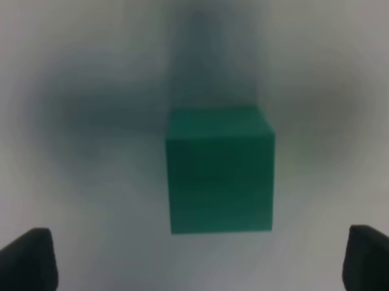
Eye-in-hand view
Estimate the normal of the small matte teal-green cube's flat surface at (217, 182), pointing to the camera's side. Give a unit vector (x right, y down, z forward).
x=0.03, y=0.31, z=-0.95

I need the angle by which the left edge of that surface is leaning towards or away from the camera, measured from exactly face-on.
Towards by 6°.

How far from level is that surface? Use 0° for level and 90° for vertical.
2°.

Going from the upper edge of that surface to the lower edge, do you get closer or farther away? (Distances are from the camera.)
Farther away.

